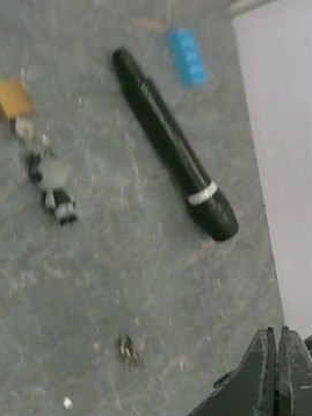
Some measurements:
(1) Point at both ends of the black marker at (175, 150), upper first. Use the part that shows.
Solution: (114, 51) and (229, 238)
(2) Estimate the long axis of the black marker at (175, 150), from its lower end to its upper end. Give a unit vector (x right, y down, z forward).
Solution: [-0.53, -0.80, -0.27]
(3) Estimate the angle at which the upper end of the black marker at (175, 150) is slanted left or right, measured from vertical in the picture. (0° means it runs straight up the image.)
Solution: left by 32°
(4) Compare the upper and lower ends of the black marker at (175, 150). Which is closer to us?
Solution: upper
